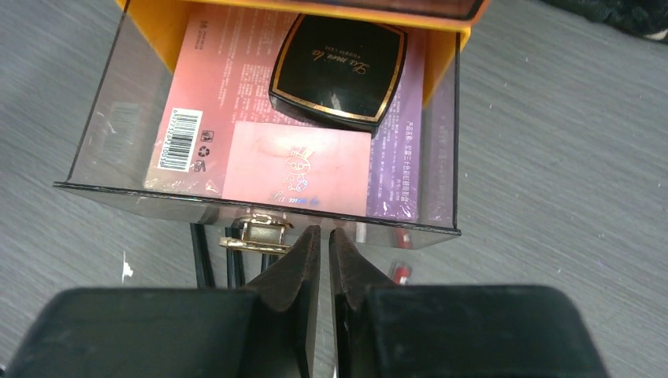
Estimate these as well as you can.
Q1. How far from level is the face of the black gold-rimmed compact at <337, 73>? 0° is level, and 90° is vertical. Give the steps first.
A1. Normal (right, down, forward): [0.03, -0.20, -0.98]
Up: [0.02, -0.26, -0.96]
Result: 4 deg

